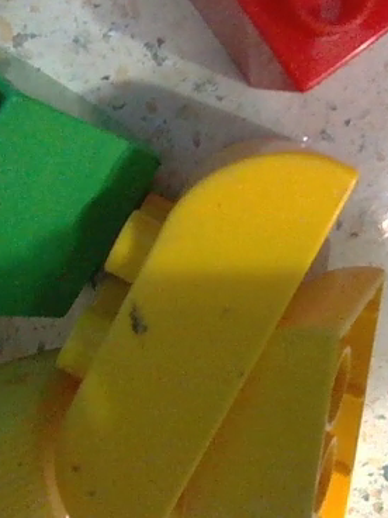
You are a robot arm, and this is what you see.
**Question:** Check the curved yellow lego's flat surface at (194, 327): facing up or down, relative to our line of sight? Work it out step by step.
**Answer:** Normal (right, down, forward): [-0.07, 0.24, -0.97]
Result: down

